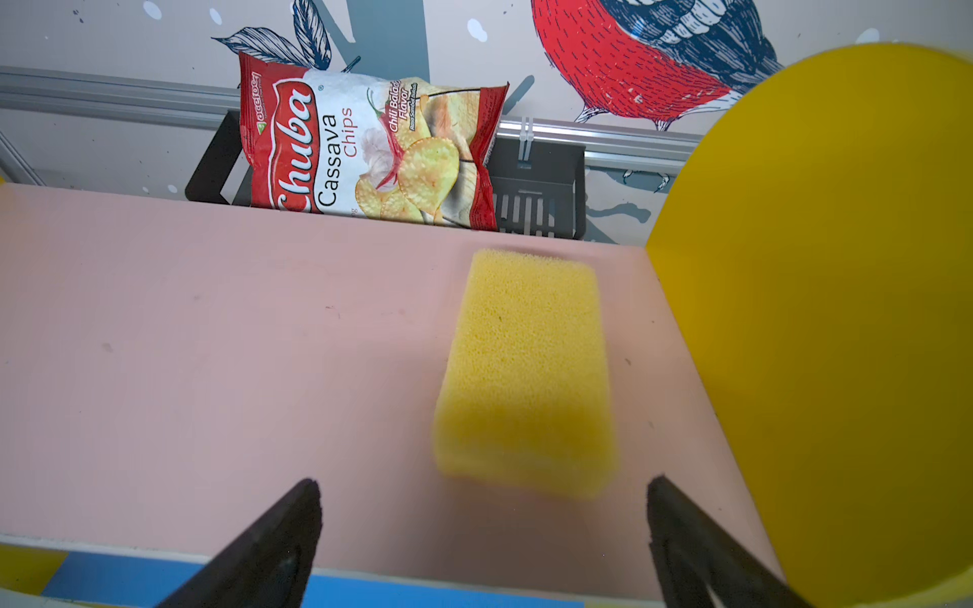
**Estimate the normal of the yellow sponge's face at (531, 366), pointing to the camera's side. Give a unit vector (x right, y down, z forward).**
x=0.07, y=-0.70, z=-0.71

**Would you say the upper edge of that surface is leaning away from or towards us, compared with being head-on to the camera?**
away

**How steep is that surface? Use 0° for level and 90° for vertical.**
1°

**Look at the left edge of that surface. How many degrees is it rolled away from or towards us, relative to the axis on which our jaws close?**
towards by 3°

